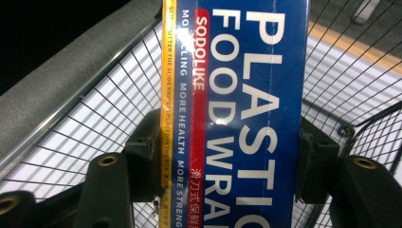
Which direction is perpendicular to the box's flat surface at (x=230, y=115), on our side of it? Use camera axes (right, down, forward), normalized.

[-0.05, 0.08, -1.00]

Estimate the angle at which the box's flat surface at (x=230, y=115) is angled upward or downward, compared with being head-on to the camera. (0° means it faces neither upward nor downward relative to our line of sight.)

Down by 5 degrees

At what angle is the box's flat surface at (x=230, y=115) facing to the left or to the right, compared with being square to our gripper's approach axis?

Left by 4 degrees

